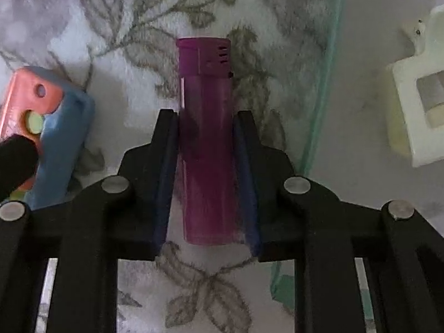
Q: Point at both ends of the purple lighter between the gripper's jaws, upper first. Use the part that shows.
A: (202, 37) and (211, 245)
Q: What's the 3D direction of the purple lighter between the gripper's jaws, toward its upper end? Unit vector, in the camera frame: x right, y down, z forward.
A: [-0.04, -0.96, -0.26]
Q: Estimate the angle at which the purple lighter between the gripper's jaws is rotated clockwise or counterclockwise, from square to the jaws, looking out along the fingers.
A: counterclockwise by 3 deg
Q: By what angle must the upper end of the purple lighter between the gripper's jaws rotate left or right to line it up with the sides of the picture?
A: turn it right by 3 deg
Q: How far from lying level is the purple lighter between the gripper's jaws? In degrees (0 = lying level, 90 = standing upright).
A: 1 deg
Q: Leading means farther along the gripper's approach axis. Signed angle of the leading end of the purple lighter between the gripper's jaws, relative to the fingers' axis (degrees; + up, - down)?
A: 67
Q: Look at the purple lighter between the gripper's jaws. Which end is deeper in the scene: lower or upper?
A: lower
